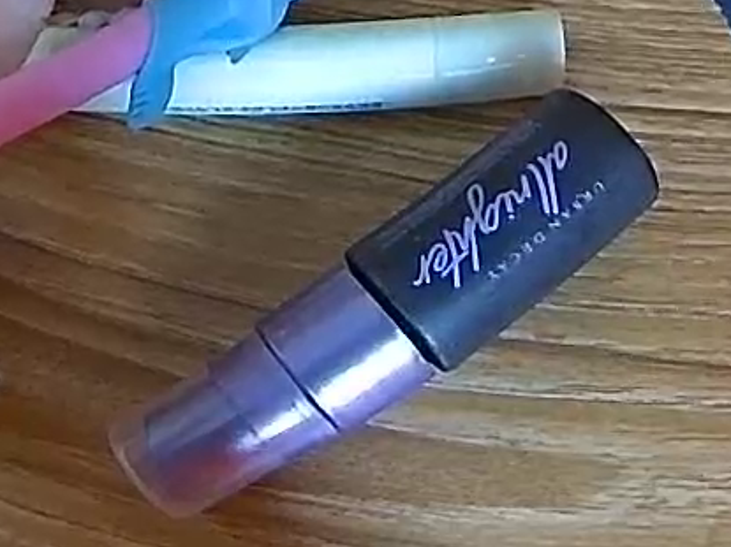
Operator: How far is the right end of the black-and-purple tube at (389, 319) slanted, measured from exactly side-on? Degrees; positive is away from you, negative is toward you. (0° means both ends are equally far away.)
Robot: 0
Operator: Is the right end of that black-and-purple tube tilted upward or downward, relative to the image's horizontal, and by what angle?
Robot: 36 degrees upward
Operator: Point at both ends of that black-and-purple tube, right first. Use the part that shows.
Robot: (622, 125) and (135, 483)
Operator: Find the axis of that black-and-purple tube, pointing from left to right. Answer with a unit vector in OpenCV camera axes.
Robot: x=0.78, y=-0.62, z=0.00
